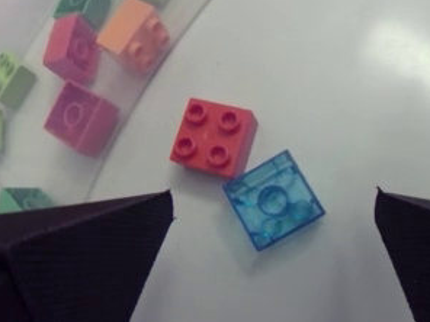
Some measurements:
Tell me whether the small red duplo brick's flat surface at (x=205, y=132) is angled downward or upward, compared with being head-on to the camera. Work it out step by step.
Normal (right, down, forward): (-0.24, -0.17, -0.96)
Result: up
